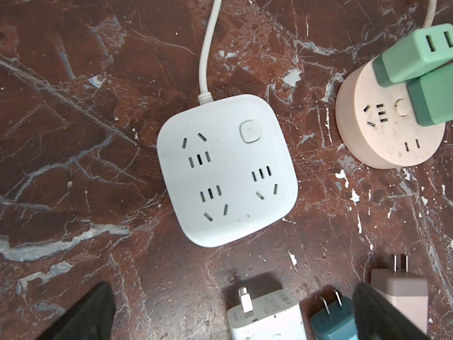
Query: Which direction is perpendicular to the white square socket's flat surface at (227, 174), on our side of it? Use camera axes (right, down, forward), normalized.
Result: (0.17, -0.07, -0.98)
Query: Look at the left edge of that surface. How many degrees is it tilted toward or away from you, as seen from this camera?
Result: toward me by 10 degrees
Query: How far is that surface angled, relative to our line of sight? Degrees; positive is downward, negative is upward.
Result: -3
